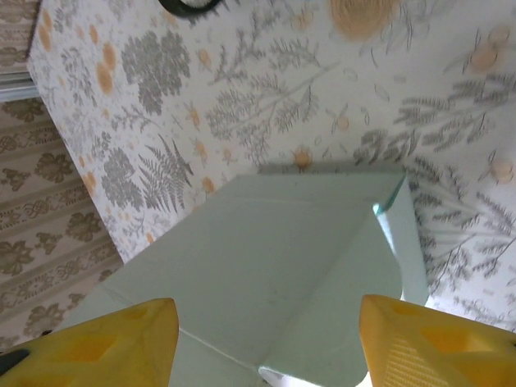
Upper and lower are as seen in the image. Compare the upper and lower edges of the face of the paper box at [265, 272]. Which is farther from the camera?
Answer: The upper edge.
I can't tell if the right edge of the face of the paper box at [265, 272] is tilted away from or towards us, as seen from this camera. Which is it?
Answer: Towards us.
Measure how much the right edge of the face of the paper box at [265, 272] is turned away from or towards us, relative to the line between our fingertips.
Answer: Towards us by 21 deg.
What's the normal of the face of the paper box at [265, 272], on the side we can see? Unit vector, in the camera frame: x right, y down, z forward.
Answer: x=-0.38, y=-0.83, z=-0.41
